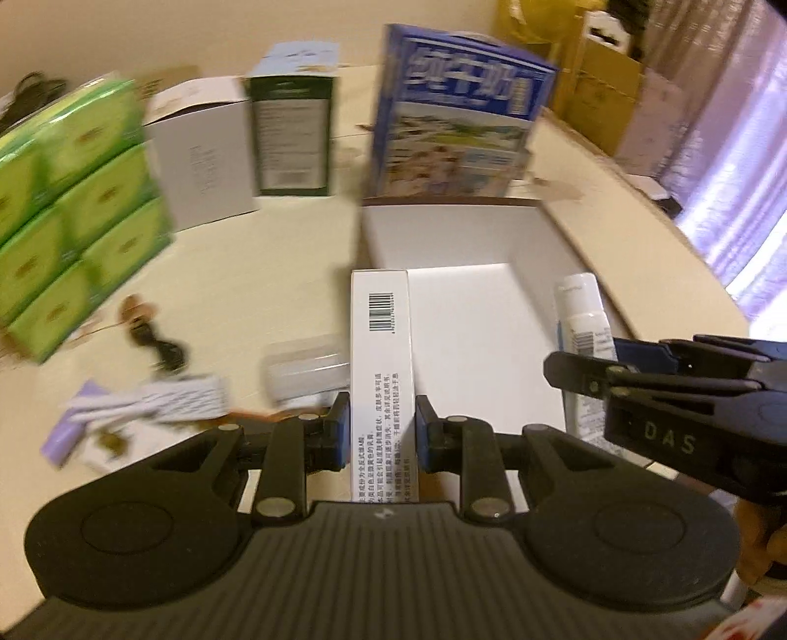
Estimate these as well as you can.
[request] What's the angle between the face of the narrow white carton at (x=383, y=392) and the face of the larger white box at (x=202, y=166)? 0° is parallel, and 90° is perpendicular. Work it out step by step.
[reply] Normal (right, down, forward): (0.02, -0.38, -0.92)
Other normal: (0.46, 0.75, -0.48)
Result: 81°
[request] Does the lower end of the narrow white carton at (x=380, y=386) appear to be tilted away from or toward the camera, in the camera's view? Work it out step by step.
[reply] Ends: lower (x=383, y=503); upper (x=378, y=269)
Axis, upper to lower (right, down, forward): (0.03, 0.92, -0.38)
Result: toward
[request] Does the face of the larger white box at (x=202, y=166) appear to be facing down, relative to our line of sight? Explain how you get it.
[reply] Normal (right, down, forward): (0.46, 0.75, -0.48)
Result: yes
